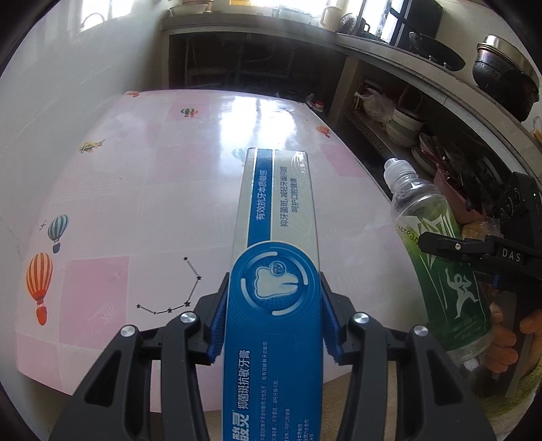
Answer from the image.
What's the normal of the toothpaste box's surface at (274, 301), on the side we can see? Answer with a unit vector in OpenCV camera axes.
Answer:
[0.06, -0.56, -0.83]
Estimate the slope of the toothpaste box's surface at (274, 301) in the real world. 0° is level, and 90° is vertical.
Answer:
8°.
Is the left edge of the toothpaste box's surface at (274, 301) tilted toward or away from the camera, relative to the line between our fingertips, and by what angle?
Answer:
Toward the camera by 2°.
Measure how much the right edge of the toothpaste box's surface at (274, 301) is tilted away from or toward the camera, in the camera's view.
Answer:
Away from the camera by 4°.
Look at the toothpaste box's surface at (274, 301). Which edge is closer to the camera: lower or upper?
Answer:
The lower edge.
